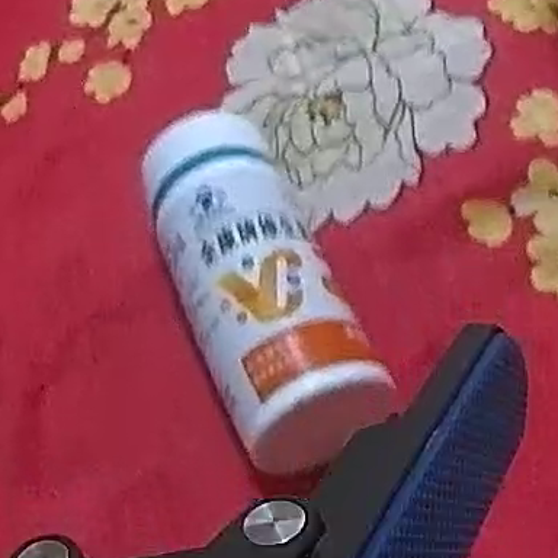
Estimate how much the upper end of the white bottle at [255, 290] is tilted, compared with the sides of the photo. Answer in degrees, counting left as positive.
23
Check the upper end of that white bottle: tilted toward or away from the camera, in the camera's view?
away from the camera
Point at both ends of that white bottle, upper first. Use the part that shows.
[189, 115] and [336, 458]
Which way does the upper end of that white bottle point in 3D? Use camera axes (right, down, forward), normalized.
x=-0.35, y=-0.77, z=0.53
